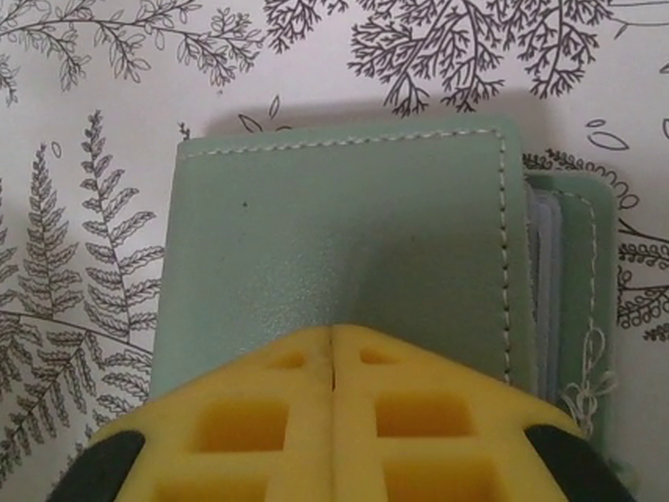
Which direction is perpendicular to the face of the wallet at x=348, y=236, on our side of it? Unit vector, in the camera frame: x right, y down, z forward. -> [-0.38, -0.02, -0.93]
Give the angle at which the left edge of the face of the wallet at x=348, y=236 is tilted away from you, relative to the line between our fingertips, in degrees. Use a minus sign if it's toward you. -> 23
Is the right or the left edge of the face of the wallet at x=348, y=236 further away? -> Left.
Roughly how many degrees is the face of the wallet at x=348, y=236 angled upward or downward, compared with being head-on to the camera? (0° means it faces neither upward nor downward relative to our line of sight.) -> Up by 3°.
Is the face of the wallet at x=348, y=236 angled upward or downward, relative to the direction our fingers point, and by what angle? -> Up by 38°.
